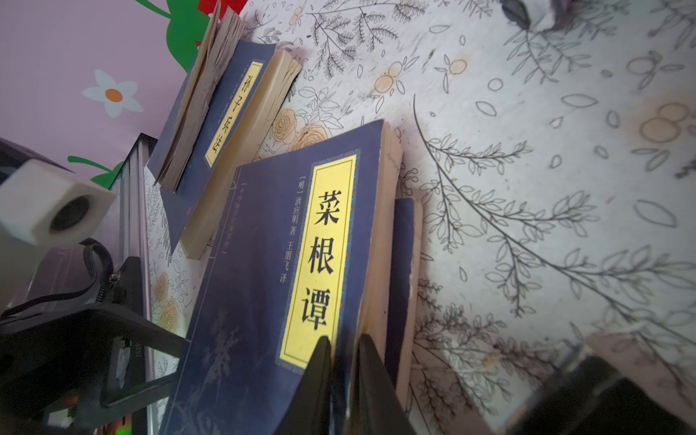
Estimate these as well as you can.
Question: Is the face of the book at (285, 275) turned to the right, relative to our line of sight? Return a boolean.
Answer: false

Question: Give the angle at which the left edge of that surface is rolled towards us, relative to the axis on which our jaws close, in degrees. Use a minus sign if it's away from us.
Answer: -37

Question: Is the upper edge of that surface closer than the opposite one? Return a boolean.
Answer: false

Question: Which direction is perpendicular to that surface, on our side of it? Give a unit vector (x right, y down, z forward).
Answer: [-0.59, -0.30, -0.75]

